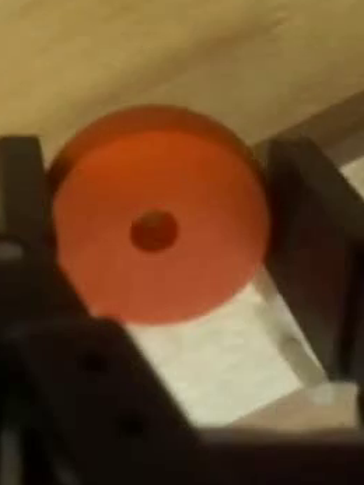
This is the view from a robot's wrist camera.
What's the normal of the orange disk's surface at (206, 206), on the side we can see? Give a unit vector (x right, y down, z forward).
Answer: [0.16, 0.41, -0.90]
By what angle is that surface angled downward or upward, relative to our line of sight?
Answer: down by 22 degrees
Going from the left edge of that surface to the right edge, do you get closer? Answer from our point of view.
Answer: no
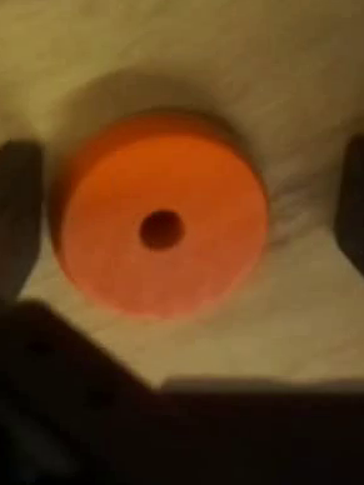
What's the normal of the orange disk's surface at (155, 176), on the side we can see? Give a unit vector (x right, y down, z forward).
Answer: [0.22, 0.51, -0.83]
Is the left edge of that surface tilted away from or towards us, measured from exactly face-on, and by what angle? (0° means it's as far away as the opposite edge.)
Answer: towards by 13 degrees
